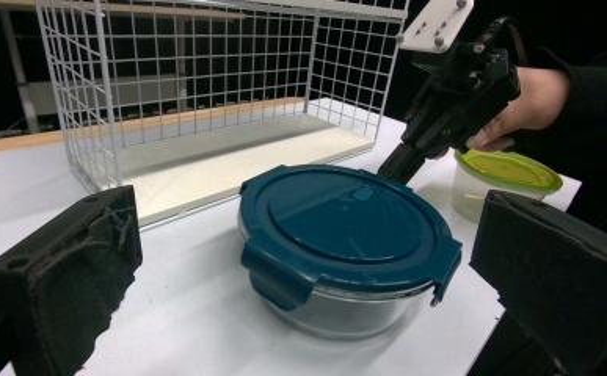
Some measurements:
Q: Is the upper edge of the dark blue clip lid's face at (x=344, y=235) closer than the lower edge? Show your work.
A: Normal (right, down, forward): (0.16, -0.87, -0.47)
Result: No.
